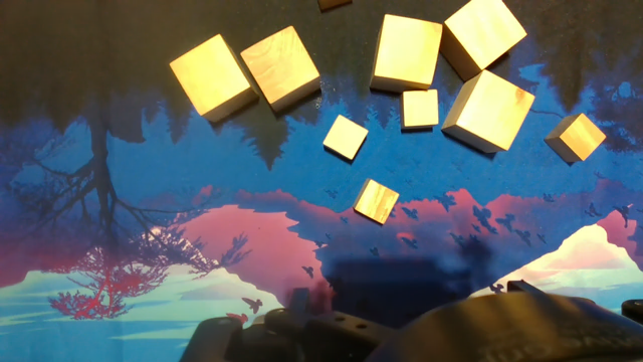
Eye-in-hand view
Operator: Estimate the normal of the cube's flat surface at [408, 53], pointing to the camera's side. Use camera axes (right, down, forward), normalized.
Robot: [-0.02, 0.04, -1.00]
